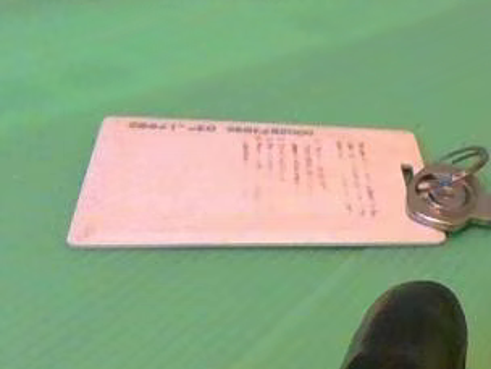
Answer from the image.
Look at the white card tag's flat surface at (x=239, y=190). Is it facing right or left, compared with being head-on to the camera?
left
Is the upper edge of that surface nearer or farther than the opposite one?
farther
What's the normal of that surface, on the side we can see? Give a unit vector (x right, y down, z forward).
(-0.09, -0.84, -0.53)
